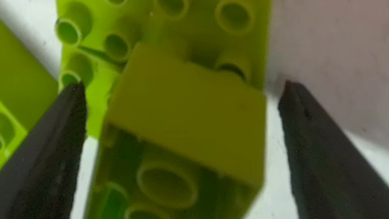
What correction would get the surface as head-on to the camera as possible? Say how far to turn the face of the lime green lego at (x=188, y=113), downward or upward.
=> Turn it 23 degrees downward.
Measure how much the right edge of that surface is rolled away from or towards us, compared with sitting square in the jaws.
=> 10 degrees away from us.
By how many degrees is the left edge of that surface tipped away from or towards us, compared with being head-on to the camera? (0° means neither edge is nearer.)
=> 12 degrees towards us.
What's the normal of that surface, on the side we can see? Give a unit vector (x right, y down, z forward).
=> x=0.20, y=-0.40, z=-0.90
